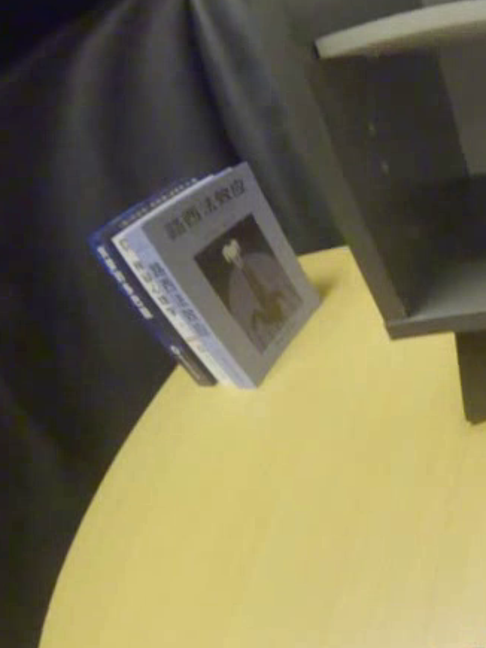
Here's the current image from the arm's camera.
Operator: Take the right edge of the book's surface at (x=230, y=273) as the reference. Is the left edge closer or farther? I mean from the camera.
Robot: Closer.
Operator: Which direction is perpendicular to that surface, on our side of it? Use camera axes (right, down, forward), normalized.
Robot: [0.68, -0.06, -0.73]
